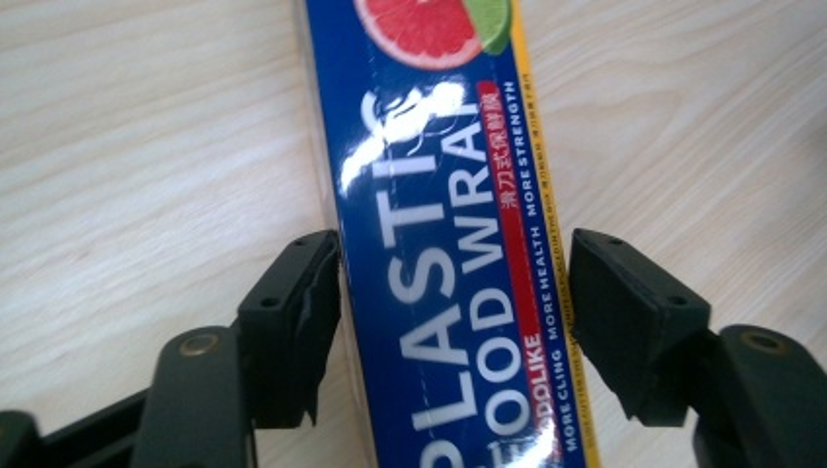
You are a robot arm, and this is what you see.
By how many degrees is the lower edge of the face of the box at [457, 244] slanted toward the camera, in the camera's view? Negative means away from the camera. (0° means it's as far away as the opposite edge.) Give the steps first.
Normal (right, down, forward): (0.17, -0.11, -0.98)
Result: 5
